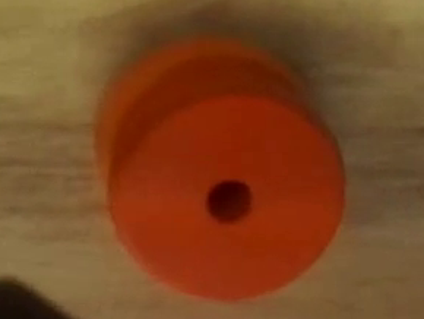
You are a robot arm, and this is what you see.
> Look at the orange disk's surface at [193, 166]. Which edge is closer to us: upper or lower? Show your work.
Normal (right, down, forward): [0.18, 0.43, -0.88]
Result: Upper.
